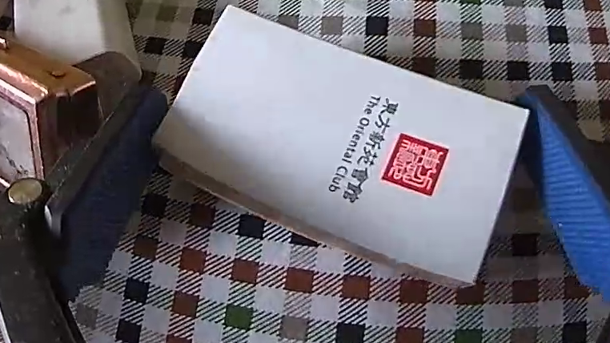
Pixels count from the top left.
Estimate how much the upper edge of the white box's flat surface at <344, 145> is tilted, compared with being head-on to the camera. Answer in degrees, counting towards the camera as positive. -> -17
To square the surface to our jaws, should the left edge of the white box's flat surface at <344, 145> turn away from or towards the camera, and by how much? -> turn it 2 degrees towards the camera
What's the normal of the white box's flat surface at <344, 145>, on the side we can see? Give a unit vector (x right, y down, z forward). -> [-0.10, -0.24, -0.97]
